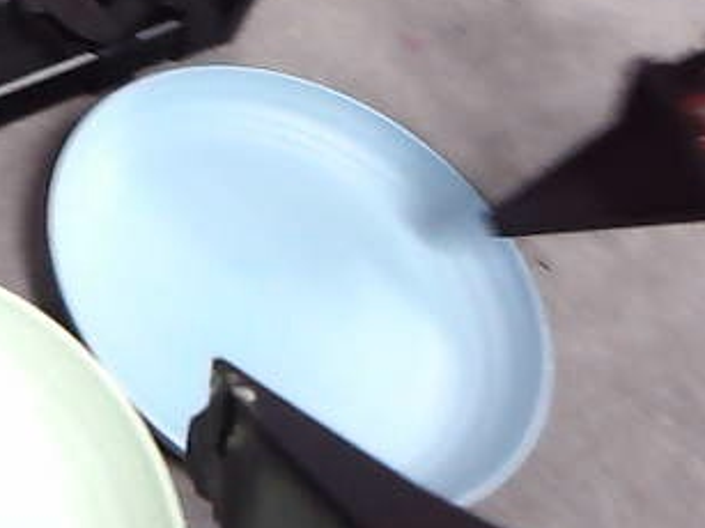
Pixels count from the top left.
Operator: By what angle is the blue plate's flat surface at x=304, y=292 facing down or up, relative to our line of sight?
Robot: 34 degrees up.
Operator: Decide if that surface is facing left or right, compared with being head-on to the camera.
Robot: Right.
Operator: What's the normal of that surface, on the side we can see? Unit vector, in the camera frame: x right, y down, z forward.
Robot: [0.47, -0.52, -0.72]
